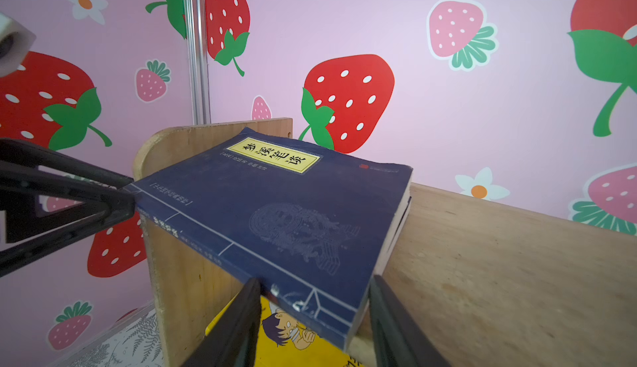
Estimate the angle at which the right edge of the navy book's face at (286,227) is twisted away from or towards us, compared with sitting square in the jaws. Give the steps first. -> Normal (right, down, forward): x=-0.02, y=-0.85, z=-0.52
Line between the fingertips: x=1.00, y=0.00, z=0.03
Result: towards us by 2°
